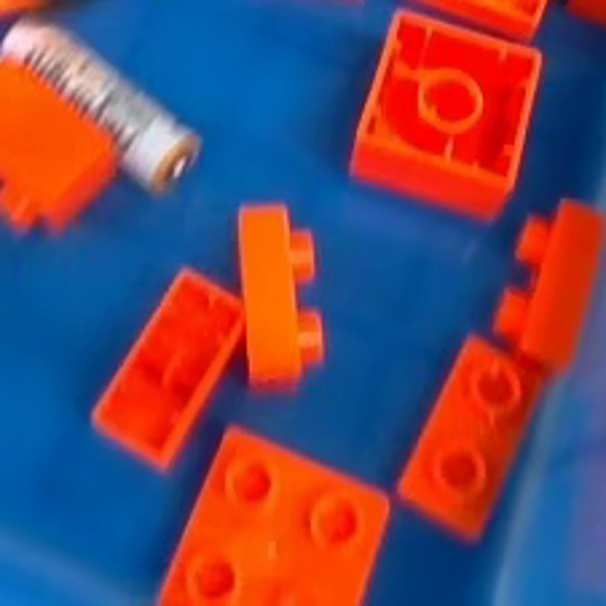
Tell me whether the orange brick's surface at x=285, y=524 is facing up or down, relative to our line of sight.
up

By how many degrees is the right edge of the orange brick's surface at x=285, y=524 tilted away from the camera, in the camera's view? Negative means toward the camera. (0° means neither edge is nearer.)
2

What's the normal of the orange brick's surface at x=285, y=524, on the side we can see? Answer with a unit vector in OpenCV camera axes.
x=0.06, y=-0.36, z=-0.93

